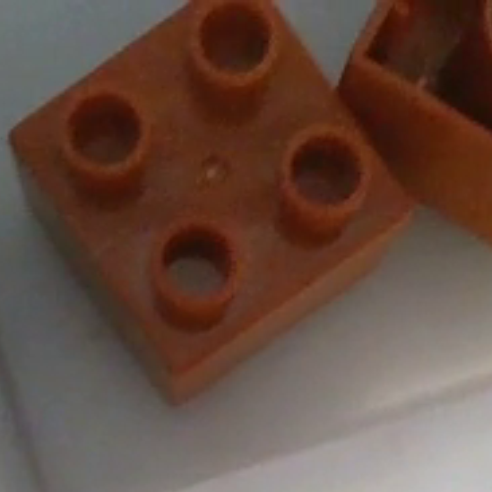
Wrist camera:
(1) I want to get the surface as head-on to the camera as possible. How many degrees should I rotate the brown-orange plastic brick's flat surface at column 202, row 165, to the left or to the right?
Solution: turn it left by 4°
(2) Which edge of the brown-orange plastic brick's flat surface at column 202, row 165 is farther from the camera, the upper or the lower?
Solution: upper
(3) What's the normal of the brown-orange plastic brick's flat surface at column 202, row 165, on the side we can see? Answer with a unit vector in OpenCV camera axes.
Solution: x=0.10, y=-0.26, z=-0.96
